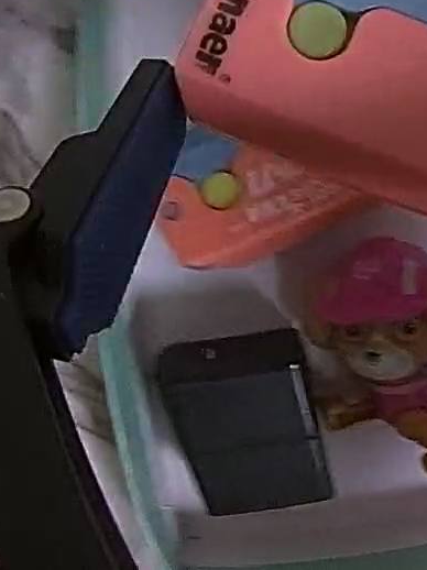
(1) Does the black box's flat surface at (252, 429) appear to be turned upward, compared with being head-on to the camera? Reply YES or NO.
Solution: NO
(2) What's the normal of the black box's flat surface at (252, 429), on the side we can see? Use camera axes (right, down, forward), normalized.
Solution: (-0.04, 0.30, -0.95)
